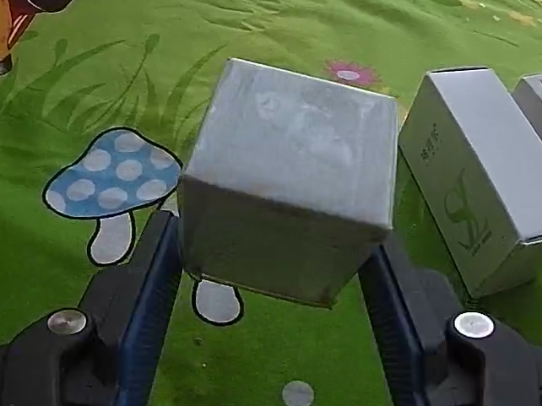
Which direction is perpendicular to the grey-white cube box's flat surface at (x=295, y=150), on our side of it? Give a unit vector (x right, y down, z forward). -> x=0.16, y=-0.41, z=-0.90
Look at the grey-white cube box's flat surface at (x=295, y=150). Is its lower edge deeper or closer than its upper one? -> closer
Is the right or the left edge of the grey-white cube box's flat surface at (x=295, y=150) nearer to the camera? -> the left edge
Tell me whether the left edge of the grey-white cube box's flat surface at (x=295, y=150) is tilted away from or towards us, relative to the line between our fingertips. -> towards us
